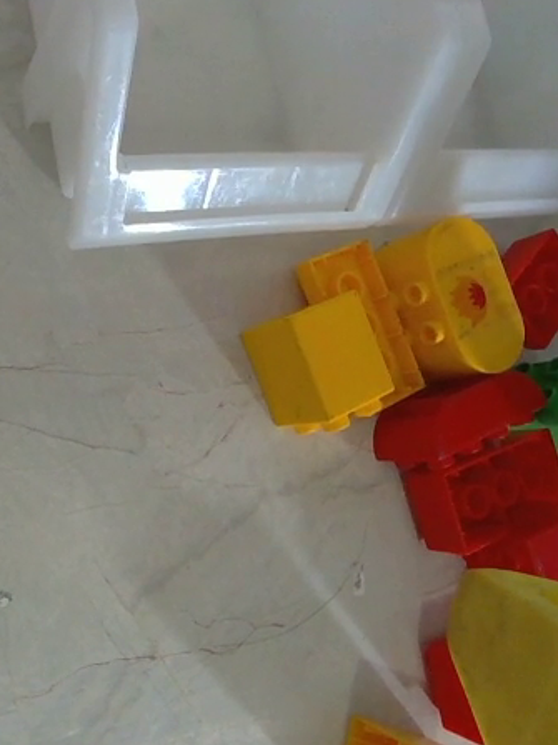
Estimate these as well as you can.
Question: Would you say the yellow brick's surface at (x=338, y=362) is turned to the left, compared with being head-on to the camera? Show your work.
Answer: Normal (right, down, forward): [0.52, -0.14, -0.84]
Result: No.

